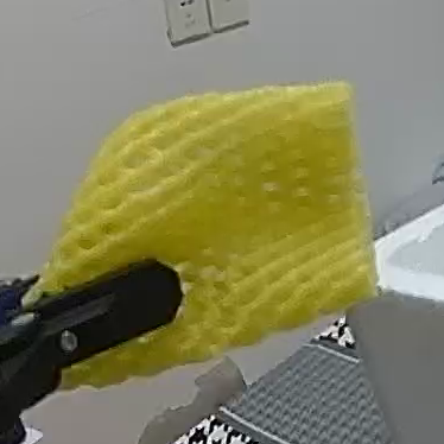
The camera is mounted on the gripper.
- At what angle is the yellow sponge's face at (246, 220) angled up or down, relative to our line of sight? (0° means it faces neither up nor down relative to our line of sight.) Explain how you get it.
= Normal (right, down, forward): [0.05, 0.13, -0.99]
Result: Down by 7 degrees.
